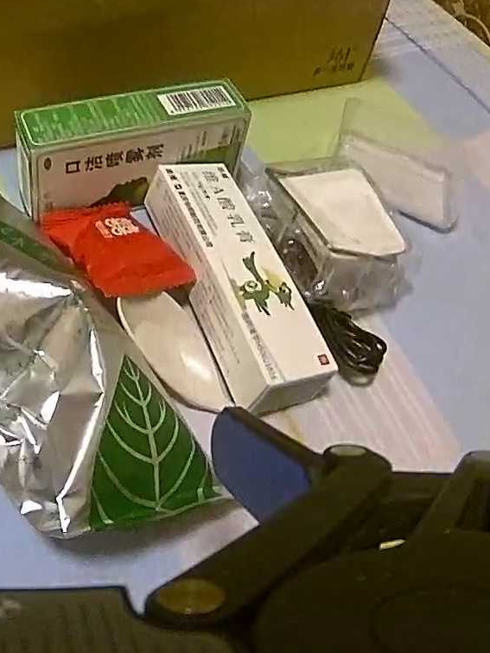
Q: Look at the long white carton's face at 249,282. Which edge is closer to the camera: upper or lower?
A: The lower edge
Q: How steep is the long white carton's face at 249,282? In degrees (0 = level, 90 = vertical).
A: 9 degrees
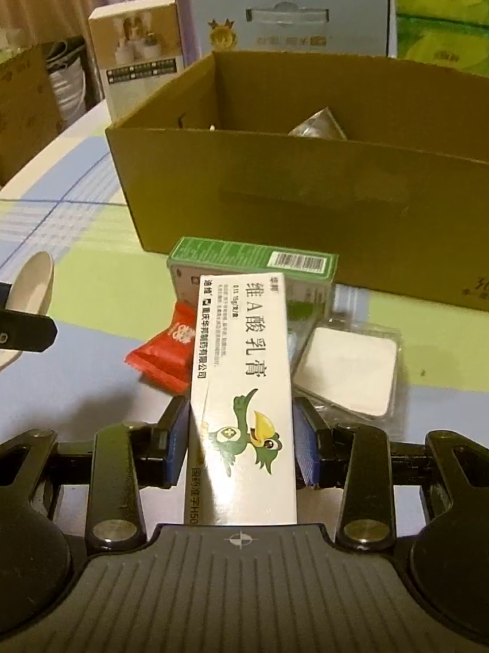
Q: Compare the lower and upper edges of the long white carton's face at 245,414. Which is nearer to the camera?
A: The lower edge
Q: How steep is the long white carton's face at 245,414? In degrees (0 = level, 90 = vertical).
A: 6 degrees
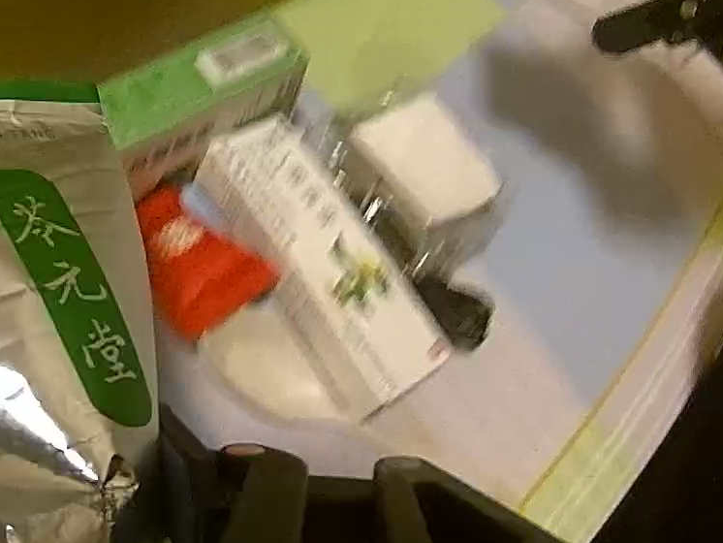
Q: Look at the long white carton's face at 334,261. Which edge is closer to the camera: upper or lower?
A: The lower edge
